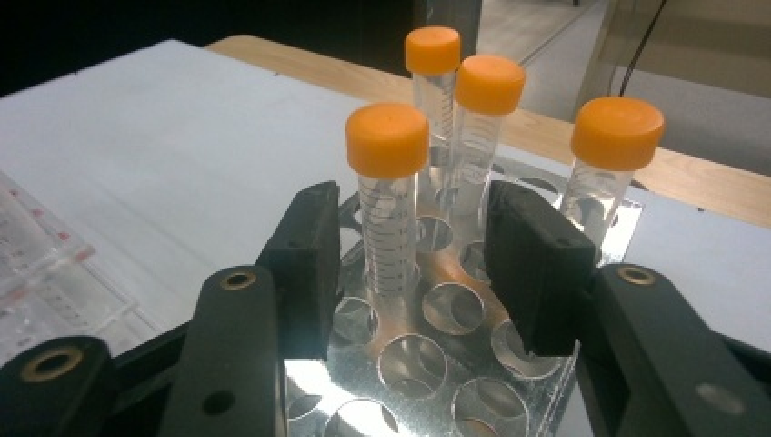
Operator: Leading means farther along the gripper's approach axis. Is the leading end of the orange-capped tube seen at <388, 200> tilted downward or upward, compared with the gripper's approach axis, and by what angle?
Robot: 66 deg downward
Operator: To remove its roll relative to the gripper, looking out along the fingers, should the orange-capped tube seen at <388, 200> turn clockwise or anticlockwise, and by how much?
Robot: Turn it 3 deg clockwise
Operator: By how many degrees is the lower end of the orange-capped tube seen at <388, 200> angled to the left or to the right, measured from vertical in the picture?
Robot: 3 deg to the right
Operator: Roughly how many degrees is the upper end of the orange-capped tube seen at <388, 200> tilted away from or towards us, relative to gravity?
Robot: 1 deg away from us
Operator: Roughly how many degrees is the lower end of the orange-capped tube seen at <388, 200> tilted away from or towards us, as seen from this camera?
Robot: 42 deg away from us
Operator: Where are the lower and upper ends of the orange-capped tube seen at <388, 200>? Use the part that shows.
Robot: <392, 294> and <384, 104>
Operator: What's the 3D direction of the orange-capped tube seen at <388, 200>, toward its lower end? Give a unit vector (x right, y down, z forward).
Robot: (0.04, 0.74, 0.67)
